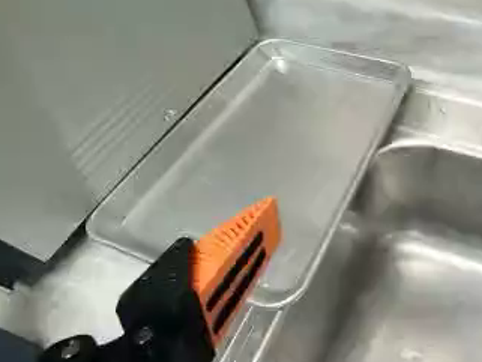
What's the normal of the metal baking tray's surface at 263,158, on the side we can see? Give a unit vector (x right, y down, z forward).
x=-0.35, y=-0.53, z=-0.77
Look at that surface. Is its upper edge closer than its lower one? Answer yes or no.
no
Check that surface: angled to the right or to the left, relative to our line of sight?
left
